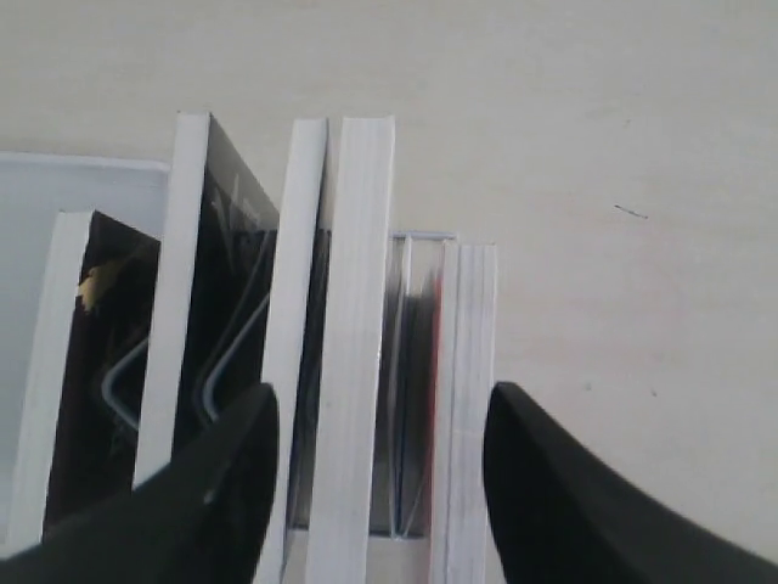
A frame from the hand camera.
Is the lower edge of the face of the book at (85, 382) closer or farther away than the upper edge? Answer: farther away
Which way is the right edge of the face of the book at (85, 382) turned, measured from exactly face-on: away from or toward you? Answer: away
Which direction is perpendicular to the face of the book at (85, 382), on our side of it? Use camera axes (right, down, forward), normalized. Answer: x=1.00, y=0.07, z=-0.02
